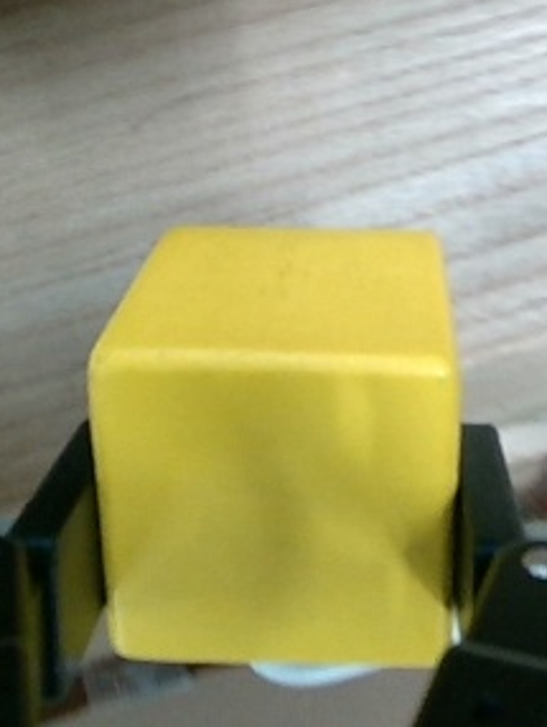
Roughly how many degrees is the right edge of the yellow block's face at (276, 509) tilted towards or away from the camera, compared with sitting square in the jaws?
towards the camera by 1 degree
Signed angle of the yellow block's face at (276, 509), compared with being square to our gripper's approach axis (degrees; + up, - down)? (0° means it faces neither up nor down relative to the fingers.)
-4
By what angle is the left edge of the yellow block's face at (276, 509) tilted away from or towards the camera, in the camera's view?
away from the camera by 5 degrees
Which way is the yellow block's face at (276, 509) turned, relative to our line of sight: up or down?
down
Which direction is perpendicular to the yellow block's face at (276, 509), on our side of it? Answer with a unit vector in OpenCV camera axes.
(-0.08, 0.42, -0.90)
